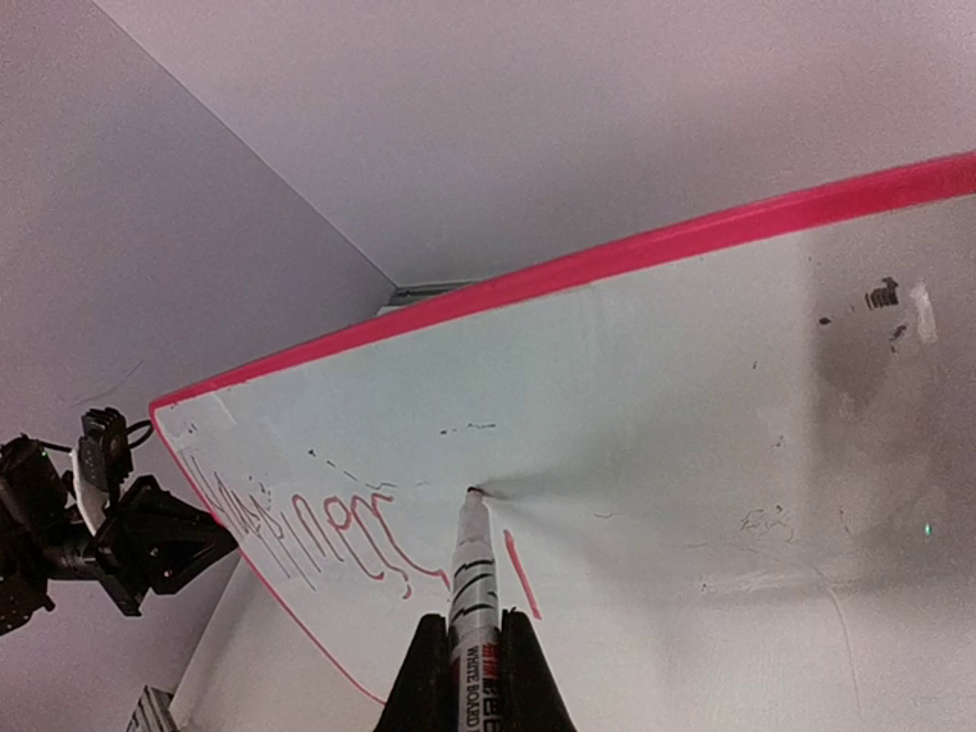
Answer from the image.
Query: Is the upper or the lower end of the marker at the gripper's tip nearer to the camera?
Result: lower
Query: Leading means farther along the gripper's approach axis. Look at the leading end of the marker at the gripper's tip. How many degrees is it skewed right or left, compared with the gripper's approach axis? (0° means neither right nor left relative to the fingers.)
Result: 1 degree left
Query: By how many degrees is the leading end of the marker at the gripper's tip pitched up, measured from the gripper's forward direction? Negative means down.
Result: -15
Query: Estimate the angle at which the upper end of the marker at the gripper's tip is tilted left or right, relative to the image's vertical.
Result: 1 degree left
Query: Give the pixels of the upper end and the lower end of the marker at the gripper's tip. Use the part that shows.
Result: <472, 488> and <476, 731>
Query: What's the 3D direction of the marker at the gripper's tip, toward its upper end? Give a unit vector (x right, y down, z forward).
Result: [-0.04, -0.19, 0.98]
